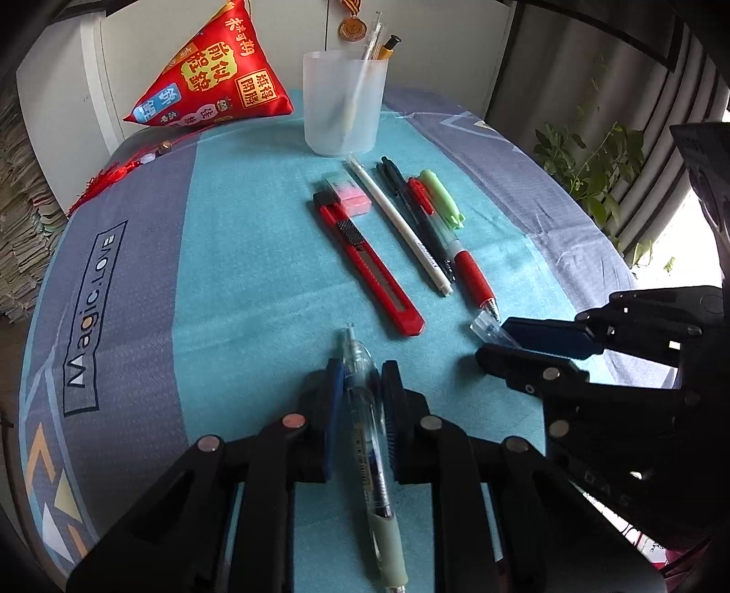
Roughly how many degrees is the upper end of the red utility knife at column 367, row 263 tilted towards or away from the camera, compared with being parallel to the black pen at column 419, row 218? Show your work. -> Ends: upper column 317, row 191; lower column 417, row 335
Axis, lower to upper (right, down, forward): x=-0.48, y=-0.76, z=0.44
Other ends: upper column 382, row 157; lower column 453, row 282
Other axis, lower to upper: x=-0.25, y=-0.82, z=0.51
Result: 5 degrees towards
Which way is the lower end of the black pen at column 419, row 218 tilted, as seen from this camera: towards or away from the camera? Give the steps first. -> Ends: lower column 453, row 282; upper column 382, row 157
Axis, upper to lower (right, down, forward): x=0.25, y=0.82, z=-0.51
Result: towards
